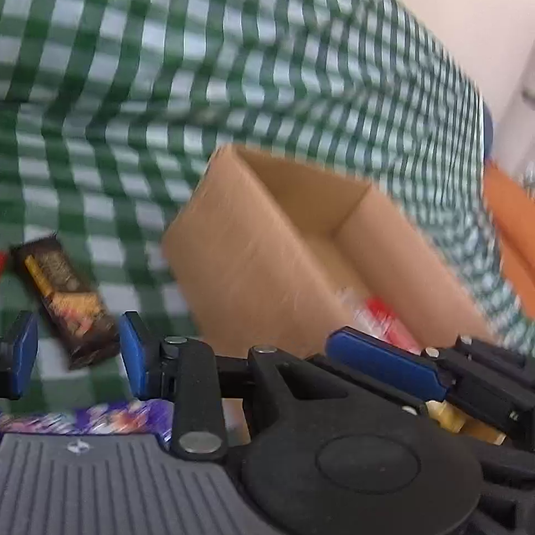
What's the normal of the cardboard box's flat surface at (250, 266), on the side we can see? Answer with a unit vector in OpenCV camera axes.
(-0.69, -0.01, -0.73)
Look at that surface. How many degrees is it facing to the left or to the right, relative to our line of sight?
46 degrees left.
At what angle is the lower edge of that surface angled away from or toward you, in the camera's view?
1 degree toward.
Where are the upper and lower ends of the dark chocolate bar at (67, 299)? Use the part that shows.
(30, 237) and (105, 361)
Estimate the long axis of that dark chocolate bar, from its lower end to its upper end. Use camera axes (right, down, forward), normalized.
(-0.66, -0.73, 0.20)
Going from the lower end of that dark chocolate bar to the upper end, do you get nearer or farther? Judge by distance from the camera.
Farther.
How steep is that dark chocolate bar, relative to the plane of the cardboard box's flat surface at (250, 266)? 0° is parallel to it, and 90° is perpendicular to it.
18 degrees.
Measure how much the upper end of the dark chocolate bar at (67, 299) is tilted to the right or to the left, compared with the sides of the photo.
31 degrees left.
